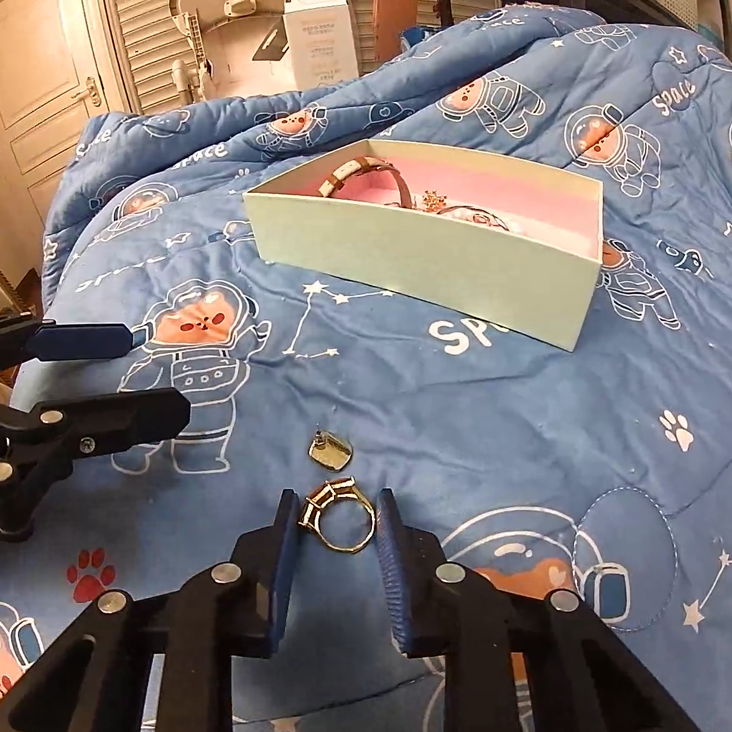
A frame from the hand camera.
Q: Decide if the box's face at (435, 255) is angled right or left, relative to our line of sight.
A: left
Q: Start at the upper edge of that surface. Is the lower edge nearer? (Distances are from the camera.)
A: no
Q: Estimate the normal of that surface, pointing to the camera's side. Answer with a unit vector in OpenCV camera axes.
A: [-0.52, 0.62, -0.59]
